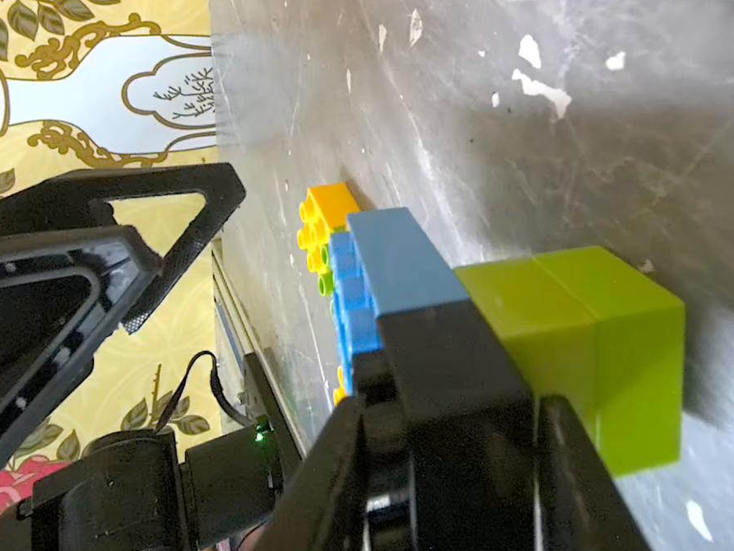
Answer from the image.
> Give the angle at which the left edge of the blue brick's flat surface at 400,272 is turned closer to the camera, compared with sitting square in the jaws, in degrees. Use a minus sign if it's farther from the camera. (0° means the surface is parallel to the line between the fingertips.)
-3
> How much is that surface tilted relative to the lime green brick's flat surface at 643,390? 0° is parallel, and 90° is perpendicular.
87°.
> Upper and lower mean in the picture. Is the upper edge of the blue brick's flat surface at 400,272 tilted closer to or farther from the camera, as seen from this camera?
Farther from the camera.
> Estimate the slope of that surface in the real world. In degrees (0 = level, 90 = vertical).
87°.
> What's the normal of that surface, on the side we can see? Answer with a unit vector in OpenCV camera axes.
x=-0.08, y=-0.91, z=-0.41
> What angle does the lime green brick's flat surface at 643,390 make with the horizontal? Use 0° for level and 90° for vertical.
76°.
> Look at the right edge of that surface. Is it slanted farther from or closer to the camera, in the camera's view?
Farther from the camera.
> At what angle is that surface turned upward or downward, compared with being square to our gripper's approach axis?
22° upward.
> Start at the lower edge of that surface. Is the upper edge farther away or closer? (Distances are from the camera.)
Closer.
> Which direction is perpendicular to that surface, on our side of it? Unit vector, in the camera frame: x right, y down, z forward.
x=0.20, y=0.34, z=-0.92
